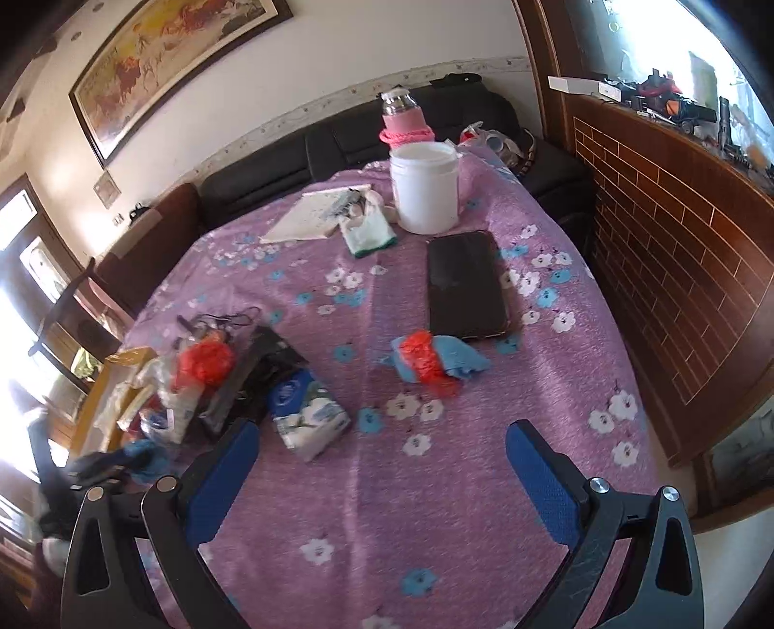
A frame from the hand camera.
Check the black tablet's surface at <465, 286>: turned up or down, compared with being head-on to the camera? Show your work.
Normal (right, down, forward): (-0.33, -0.64, -0.69)
Result: Up
